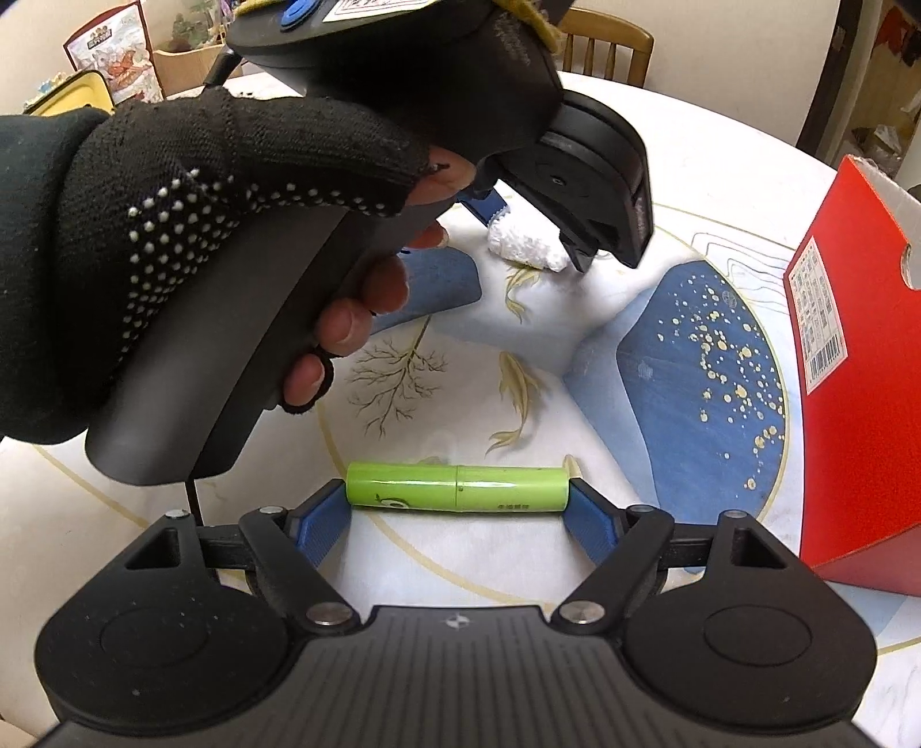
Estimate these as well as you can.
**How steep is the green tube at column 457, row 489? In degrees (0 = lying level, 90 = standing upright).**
3°

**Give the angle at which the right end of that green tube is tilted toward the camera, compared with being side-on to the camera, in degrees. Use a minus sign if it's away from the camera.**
5

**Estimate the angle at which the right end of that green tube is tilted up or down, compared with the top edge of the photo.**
Down by 2°

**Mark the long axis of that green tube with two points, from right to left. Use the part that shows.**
column 568, row 491 and column 346, row 482

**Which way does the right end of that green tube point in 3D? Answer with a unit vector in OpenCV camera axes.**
x=1.00, y=0.01, z=-0.09

